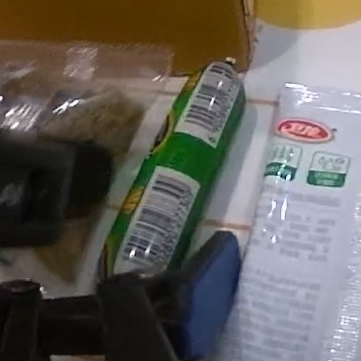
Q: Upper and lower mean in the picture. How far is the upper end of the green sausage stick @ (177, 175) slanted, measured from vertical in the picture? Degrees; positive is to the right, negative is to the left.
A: 25
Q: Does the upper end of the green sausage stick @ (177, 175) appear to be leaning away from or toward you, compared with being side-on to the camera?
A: away from me
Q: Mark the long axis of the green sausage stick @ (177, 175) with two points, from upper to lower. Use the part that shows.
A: (233, 63) and (126, 289)
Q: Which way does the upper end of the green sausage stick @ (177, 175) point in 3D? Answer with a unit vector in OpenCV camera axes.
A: [0.38, -0.80, 0.47]
